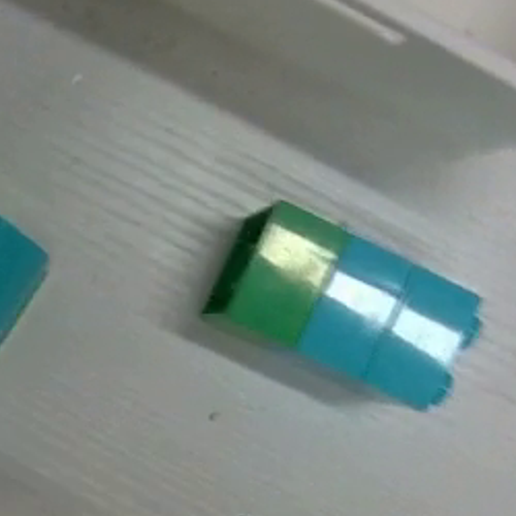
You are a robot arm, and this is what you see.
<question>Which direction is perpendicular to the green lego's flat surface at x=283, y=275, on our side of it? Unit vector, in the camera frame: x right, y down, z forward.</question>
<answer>[0.24, -0.05, -0.97]</answer>
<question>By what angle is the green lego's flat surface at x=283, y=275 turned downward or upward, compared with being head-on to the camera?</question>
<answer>2° upward</answer>
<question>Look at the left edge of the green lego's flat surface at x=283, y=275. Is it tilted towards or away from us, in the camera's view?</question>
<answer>towards us</answer>
